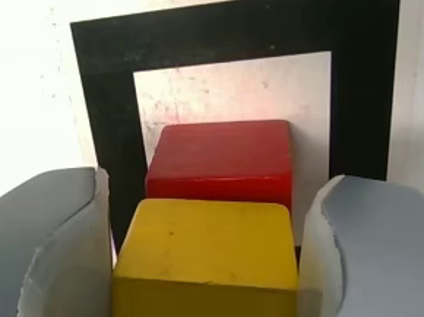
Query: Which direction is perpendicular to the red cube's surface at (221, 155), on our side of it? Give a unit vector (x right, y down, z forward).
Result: x=-0.04, y=-0.91, z=-0.41
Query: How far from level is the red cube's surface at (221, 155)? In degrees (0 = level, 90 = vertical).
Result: 89°
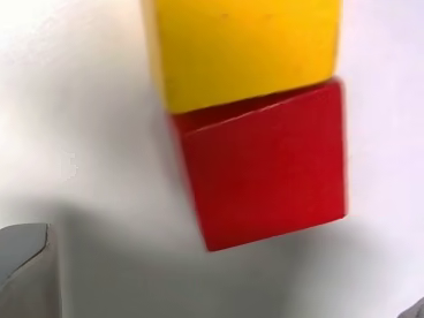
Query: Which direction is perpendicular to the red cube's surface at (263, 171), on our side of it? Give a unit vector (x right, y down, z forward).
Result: x=0.21, y=0.36, z=-0.91
